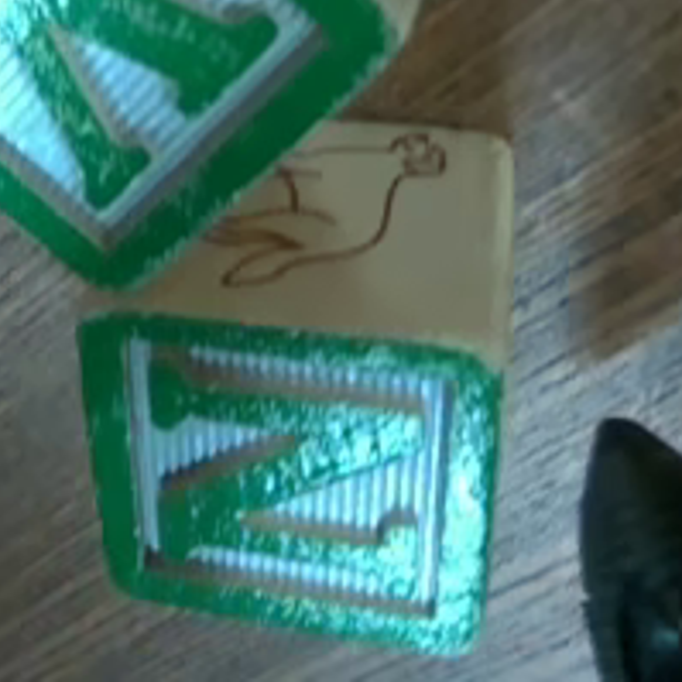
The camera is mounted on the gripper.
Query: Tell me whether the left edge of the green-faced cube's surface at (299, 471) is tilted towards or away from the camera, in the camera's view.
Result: away from the camera
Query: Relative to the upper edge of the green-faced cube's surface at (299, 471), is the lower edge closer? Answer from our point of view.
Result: no
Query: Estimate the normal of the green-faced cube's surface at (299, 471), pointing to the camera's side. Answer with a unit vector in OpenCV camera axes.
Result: x=-0.15, y=0.60, z=-0.78
